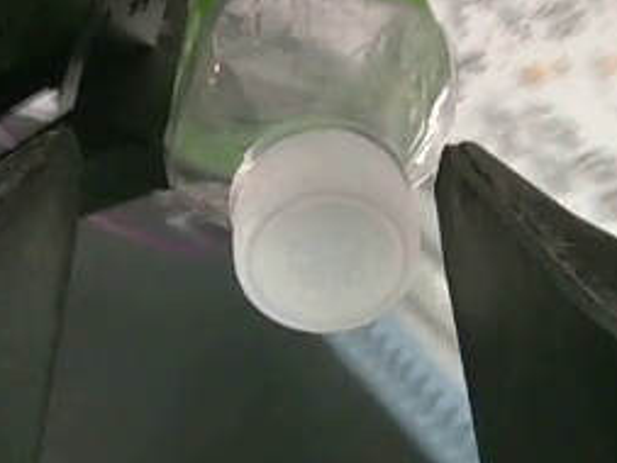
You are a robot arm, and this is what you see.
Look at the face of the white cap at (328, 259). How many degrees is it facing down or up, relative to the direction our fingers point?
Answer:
31° up.
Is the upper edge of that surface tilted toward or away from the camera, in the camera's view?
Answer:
Toward.
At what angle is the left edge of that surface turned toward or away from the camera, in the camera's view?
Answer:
2° toward.
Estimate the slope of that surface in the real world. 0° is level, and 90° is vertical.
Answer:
49°.
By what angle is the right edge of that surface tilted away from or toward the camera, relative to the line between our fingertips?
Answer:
1° toward.
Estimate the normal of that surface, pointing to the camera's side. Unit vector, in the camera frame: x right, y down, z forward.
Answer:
[0.01, 0.50, -0.87]
